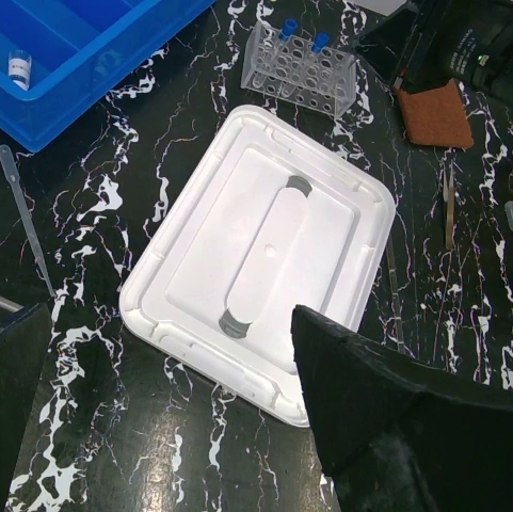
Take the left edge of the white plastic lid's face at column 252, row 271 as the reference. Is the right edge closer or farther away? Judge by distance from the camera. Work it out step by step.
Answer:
Normal (right, down, forward): x=0.41, y=-0.34, z=-0.85
Result: Farther away
